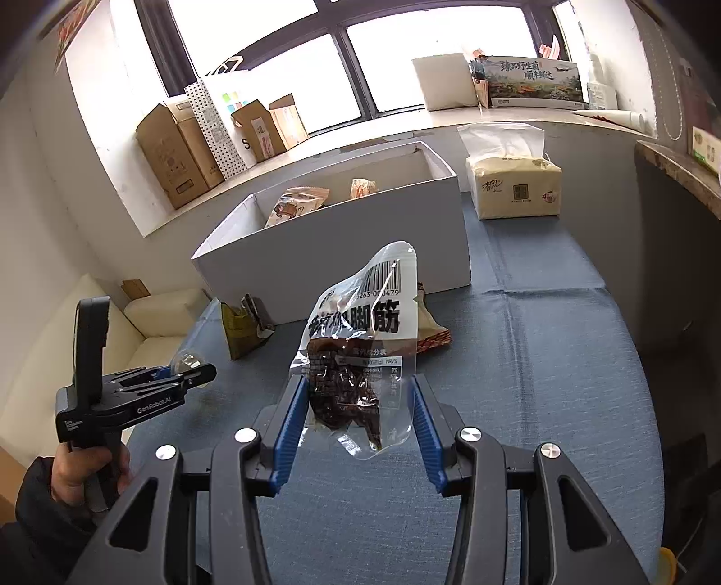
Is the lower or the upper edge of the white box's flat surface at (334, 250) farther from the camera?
the lower edge
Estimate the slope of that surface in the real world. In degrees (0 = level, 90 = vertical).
89 degrees
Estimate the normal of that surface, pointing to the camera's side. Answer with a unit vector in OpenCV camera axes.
[-0.03, 0.63, -0.78]
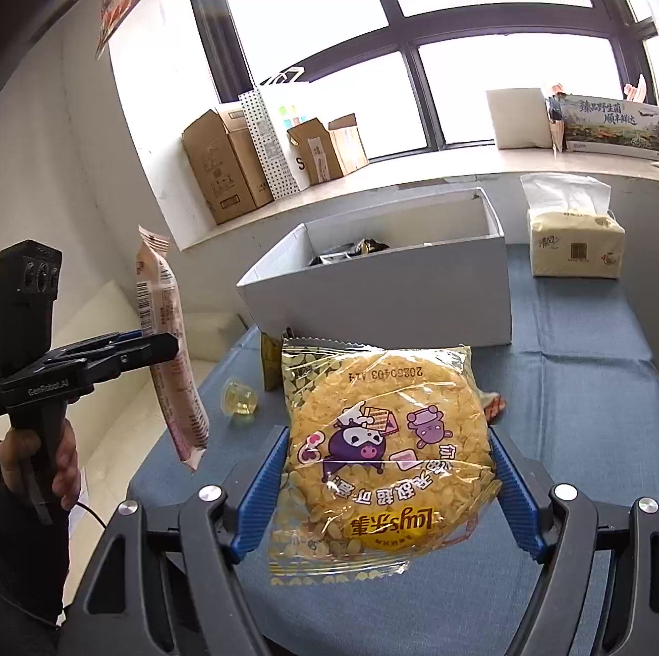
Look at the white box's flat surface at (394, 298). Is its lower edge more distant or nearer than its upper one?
more distant
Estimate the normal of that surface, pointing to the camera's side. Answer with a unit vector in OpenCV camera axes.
[-0.29, 0.60, -0.74]
